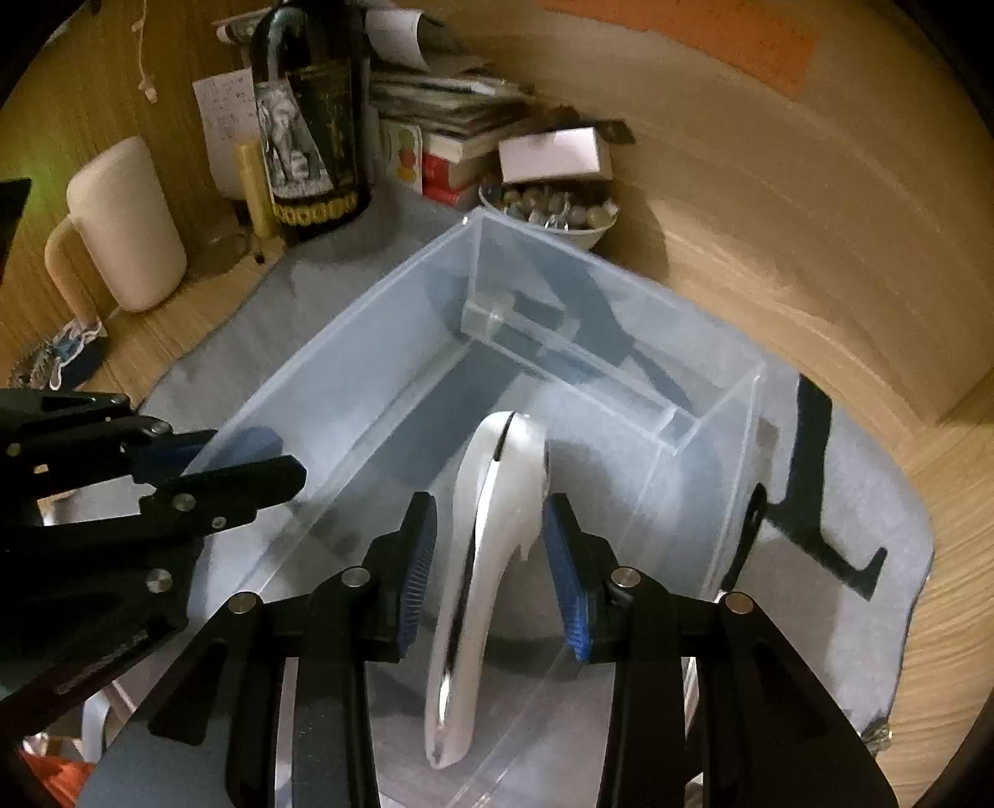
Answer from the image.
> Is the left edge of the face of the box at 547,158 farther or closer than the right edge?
farther
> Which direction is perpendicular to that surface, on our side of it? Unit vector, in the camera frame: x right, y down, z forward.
(-0.42, 0.53, -0.74)
